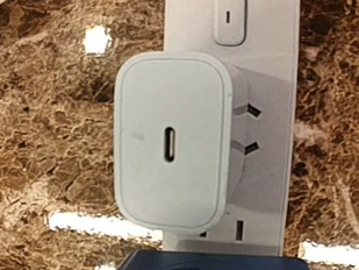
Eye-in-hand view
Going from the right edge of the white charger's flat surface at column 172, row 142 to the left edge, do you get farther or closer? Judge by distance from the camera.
farther
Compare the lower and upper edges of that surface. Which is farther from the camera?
the lower edge
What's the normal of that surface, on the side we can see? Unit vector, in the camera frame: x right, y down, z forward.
[-0.23, 0.12, -0.96]
